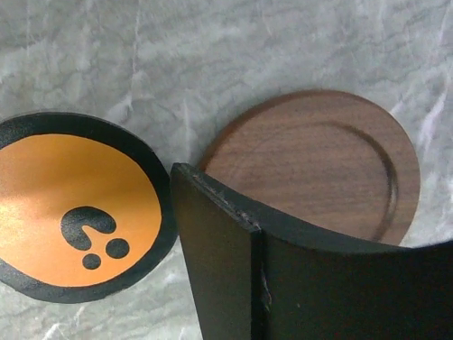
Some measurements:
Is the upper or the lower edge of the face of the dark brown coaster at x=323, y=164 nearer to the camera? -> upper
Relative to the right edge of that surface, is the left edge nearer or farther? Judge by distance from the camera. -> nearer
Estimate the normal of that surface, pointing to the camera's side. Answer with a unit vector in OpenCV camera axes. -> (0.36, 0.41, -0.84)
